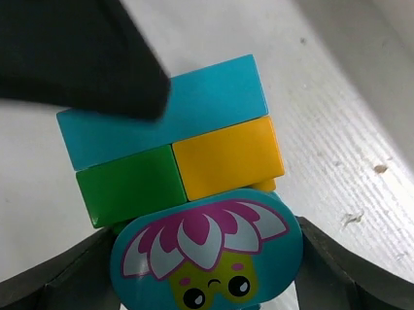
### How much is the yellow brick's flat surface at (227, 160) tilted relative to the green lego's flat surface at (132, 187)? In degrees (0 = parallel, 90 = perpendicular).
0 degrees

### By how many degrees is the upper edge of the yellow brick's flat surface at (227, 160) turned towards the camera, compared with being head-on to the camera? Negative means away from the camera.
3

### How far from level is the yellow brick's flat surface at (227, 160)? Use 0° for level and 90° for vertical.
4 degrees

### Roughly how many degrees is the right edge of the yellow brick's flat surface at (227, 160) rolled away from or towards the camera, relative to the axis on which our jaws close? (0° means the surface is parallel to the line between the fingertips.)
0 degrees

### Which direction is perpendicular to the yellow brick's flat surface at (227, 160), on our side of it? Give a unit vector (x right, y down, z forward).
x=-0.04, y=0.05, z=-1.00

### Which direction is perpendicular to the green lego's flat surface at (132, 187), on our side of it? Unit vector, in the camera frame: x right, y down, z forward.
x=-0.05, y=0.04, z=-1.00

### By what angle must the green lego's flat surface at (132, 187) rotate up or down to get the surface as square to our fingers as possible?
turn it down by 45 degrees

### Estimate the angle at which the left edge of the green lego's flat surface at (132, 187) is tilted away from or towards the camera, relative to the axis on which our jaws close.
0 degrees

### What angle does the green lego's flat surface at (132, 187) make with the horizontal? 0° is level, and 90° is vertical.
4 degrees

